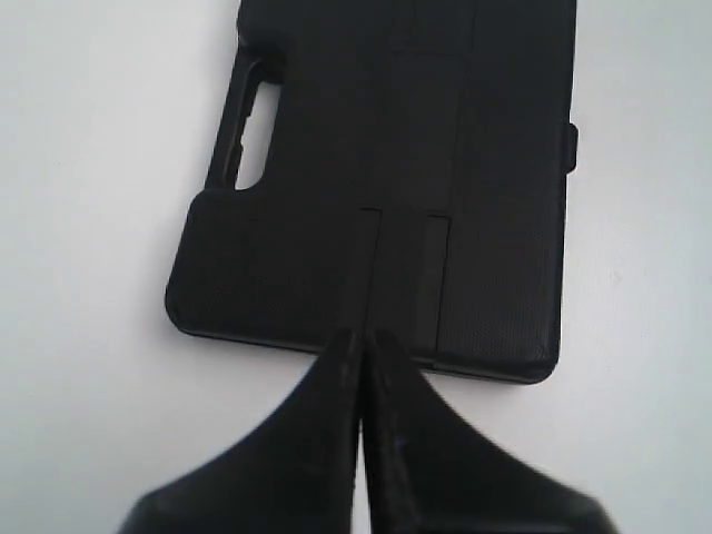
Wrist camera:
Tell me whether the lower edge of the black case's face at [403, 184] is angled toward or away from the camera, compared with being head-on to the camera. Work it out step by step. Normal (right, down, forward): (-0.08, -0.26, -0.96)
Result: Toward the camera
